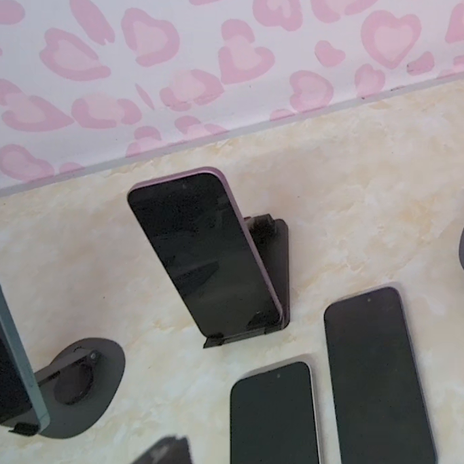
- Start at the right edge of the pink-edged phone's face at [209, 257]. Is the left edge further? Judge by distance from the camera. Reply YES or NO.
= YES
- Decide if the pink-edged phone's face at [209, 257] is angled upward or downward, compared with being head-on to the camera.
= down
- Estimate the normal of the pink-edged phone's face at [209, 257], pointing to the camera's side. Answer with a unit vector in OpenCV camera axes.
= [-0.17, 0.58, -0.80]
